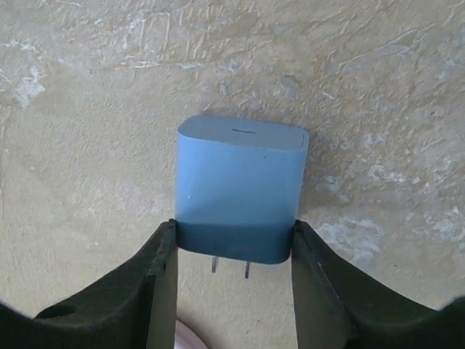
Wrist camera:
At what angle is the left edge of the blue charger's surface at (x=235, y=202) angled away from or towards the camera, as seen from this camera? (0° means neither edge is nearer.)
8° away

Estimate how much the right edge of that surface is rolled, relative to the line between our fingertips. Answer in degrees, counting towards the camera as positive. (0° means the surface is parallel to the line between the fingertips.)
7

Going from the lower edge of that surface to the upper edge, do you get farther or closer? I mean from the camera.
closer

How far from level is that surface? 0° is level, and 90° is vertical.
2°

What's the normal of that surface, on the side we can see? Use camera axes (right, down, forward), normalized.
x=-0.13, y=0.35, z=-0.93

